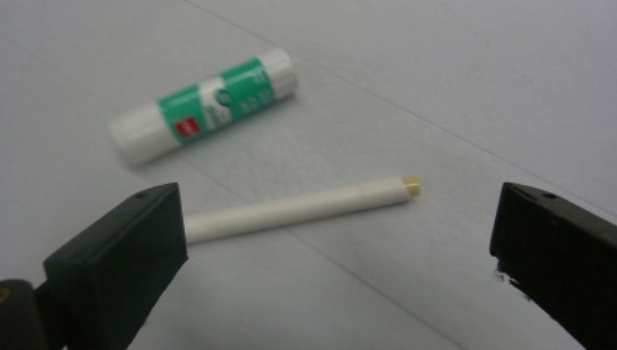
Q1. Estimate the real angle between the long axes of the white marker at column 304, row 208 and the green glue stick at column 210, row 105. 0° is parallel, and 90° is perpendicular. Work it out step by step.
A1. Ends: left column 185, row 231; right column 420, row 186
Axis, right to left (right, down, forward): [-0.98, 0.19, 0.00]
Other ends: right column 293, row 67; left column 118, row 147
Other axis, left to right: [0.89, -0.45, 0.13]
Result: 17 deg

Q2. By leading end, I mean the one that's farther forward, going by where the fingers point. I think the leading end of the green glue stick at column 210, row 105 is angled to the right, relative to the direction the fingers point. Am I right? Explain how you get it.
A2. Ends: right column 293, row 67; left column 118, row 147
Axis, left to right (right, down, forward): [0.89, -0.45, 0.13]
Fingers: [-0.01, -0.31, 0.95]
Result: yes

